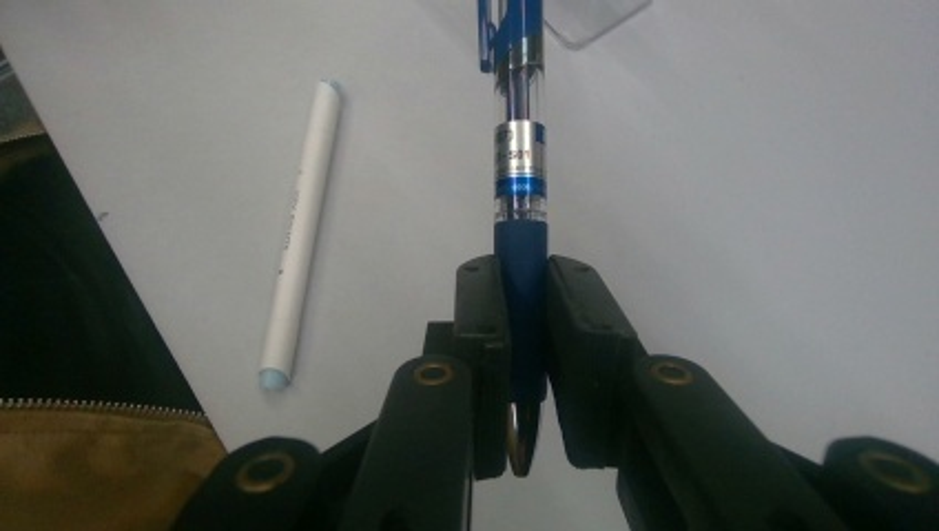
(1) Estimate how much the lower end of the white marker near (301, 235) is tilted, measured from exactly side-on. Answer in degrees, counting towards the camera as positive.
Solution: 18
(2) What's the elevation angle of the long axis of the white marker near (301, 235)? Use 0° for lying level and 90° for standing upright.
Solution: 0 degrees
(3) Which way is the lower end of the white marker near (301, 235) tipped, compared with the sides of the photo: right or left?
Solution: left
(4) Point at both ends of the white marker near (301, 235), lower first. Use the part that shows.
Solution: (271, 389) and (332, 82)
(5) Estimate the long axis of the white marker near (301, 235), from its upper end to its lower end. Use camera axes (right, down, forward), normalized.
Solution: x=-0.09, y=0.96, z=-0.27
